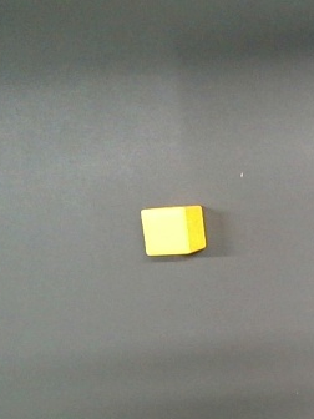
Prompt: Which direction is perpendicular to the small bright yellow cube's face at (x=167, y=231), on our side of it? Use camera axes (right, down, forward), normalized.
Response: (-0.38, -0.01, -0.92)

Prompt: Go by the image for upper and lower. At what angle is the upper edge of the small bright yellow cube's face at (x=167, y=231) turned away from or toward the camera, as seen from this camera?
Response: 2° toward

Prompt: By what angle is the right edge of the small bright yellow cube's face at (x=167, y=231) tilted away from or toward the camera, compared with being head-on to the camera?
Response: 22° toward

